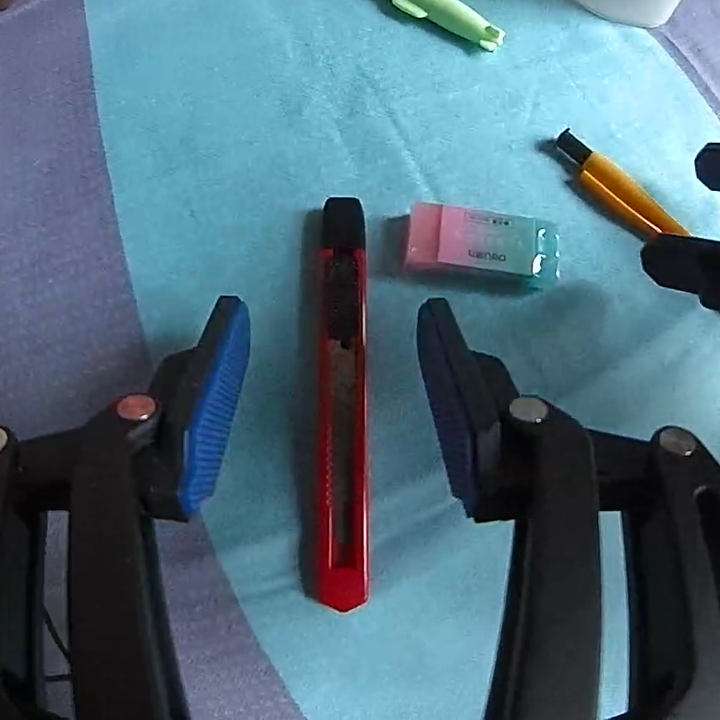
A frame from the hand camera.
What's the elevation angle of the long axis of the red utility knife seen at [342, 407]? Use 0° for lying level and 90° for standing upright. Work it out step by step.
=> Ends: upper [342, 197]; lower [342, 612]
Axis, lower to upper (right, down, forward): [-0.01, -0.99, 0.12]
Up: [0.07, -0.15, -0.99]
Result: 2°
